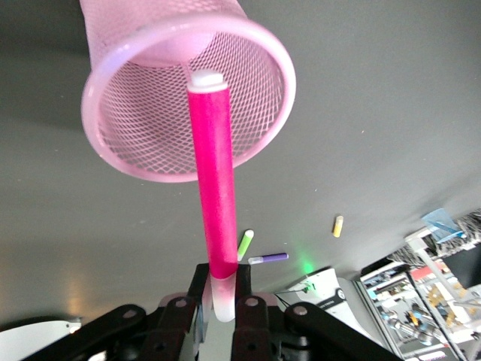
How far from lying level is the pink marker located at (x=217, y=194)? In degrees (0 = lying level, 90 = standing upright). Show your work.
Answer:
Ends: upper (x=207, y=69); lower (x=227, y=321)
Axis, lower to upper (right, down, forward): x=-0.02, y=-0.83, z=-0.55
Up: x=0.33, y=0.80, z=-0.50
Result: 23 degrees
